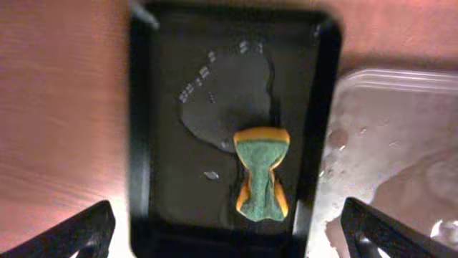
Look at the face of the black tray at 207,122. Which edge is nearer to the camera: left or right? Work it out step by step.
Normal (right, down, forward): x=-0.09, y=0.20, z=-0.98
Result: right
